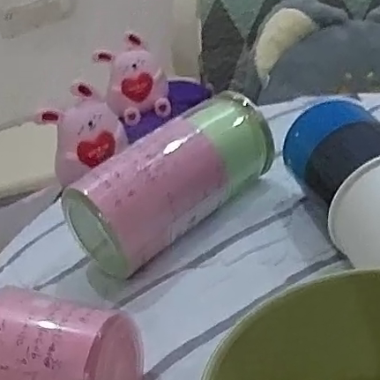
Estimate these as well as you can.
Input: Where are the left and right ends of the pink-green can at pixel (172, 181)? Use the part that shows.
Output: (84, 250) and (264, 117)
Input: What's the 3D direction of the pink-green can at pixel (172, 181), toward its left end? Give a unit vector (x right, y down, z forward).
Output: [-0.71, 0.53, -0.47]
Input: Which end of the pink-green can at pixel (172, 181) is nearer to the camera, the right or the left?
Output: left
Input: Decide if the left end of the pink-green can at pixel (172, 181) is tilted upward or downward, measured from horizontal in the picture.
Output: down
